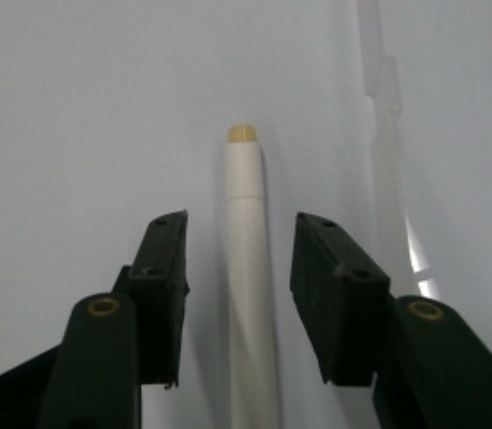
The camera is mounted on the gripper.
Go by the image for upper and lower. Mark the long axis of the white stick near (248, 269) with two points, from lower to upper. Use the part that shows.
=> (255, 428) and (241, 125)
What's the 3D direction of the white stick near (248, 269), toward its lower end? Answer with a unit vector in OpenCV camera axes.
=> [0.04, 0.94, -0.34]
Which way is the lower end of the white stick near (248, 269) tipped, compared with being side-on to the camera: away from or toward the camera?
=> toward the camera
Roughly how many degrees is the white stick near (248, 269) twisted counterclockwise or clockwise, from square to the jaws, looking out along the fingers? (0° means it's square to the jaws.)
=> 0 degrees
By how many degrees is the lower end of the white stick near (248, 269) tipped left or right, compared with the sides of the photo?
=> right by 3 degrees
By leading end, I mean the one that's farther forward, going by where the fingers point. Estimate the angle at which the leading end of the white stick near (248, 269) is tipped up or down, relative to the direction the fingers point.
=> up by 52 degrees
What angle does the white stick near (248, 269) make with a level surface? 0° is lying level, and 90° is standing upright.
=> 0 degrees
